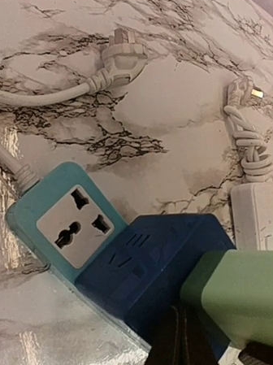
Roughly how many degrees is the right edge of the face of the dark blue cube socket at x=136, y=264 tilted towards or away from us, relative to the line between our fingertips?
Towards by 28°.

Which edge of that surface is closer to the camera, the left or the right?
Right.

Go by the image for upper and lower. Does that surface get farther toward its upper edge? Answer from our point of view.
Yes.

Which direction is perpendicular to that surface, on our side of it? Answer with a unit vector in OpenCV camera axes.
x=-0.55, y=-0.78, z=-0.32

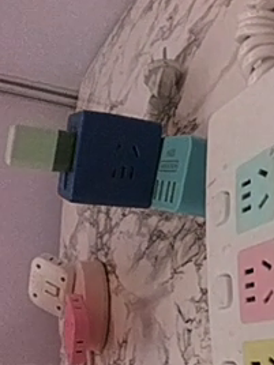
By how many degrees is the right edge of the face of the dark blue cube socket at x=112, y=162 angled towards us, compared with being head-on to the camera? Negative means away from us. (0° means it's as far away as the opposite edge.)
-15

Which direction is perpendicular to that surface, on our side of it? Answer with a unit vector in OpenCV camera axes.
x=0.32, y=0.07, z=-0.95

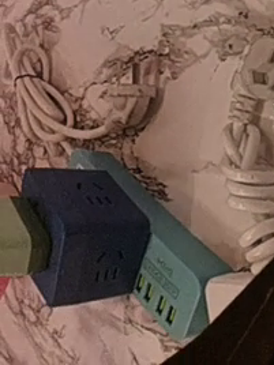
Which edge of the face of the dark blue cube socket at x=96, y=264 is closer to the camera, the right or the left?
Left.

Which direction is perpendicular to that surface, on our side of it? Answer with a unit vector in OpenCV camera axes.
x=0.52, y=0.52, z=-0.68

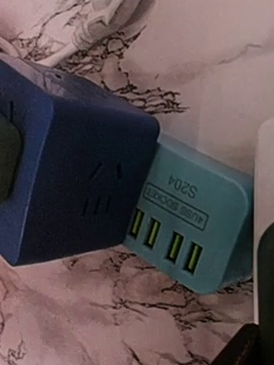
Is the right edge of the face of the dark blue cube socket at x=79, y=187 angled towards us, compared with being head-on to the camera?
No.

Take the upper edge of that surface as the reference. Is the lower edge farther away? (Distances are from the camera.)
Yes.

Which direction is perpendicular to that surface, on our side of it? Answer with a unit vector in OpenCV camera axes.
x=0.71, y=0.42, z=-0.56

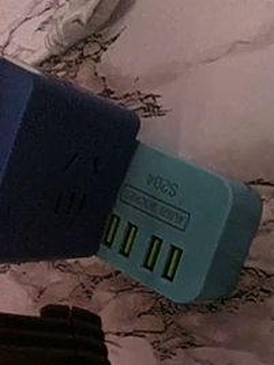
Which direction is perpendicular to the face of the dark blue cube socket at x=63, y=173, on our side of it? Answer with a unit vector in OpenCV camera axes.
x=0.75, y=0.36, z=-0.56

